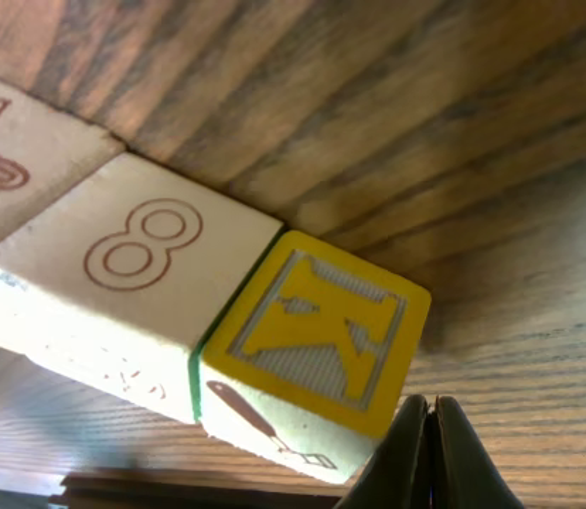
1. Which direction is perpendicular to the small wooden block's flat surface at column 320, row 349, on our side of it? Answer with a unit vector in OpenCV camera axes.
[0.03, -0.54, -0.84]
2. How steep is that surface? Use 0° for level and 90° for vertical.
83 deg.
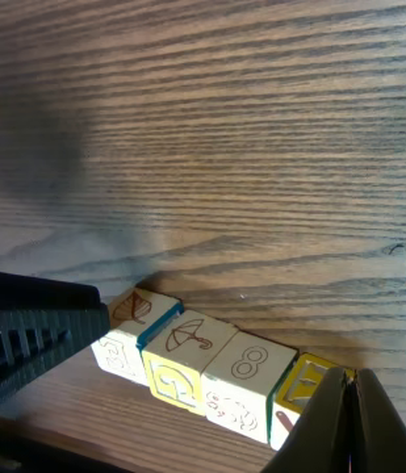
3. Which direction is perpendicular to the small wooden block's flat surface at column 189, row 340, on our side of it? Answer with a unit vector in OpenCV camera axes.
[-0.08, -0.86, -0.51]
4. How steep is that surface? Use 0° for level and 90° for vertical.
90 deg.
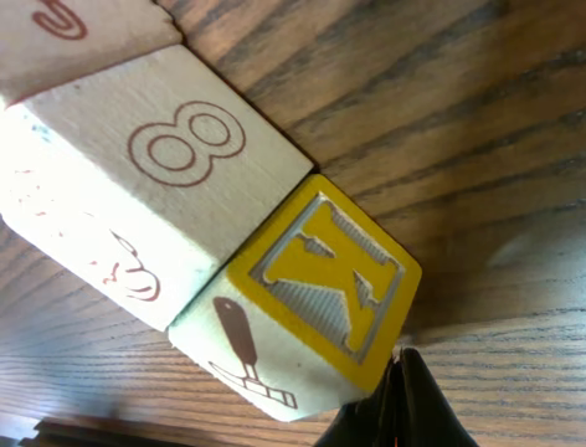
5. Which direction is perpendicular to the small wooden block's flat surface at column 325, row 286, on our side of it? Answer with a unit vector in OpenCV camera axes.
[0.46, -0.38, -0.80]
